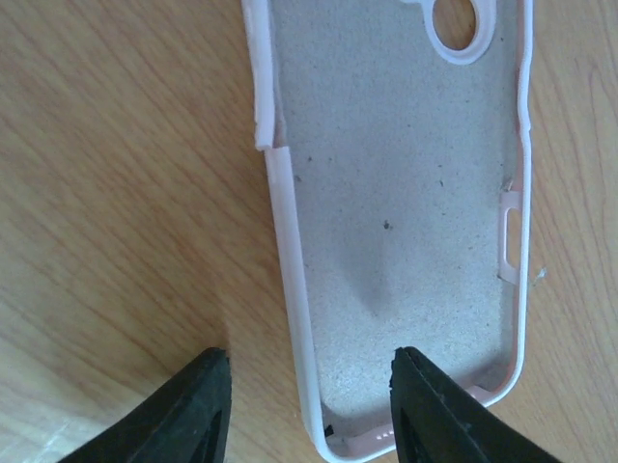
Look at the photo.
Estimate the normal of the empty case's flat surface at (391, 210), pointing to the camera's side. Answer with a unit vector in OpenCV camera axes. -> [0.38, 0.17, -0.91]
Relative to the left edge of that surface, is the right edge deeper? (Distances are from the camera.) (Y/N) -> Y
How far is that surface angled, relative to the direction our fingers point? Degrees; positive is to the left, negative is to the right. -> -23
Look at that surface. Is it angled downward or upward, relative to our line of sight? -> down
